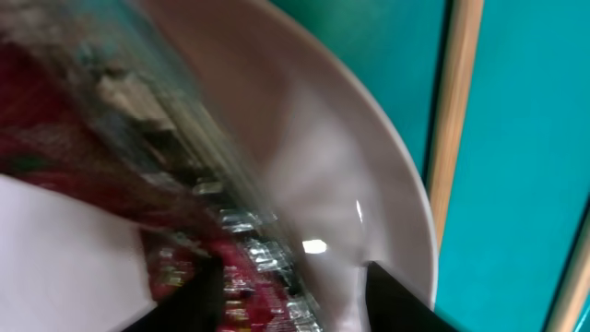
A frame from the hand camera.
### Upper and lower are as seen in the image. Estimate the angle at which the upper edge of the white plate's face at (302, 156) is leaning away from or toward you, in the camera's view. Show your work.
Normal (right, down, forward): (0.05, 0.35, -0.94)
Result: toward me by 19°

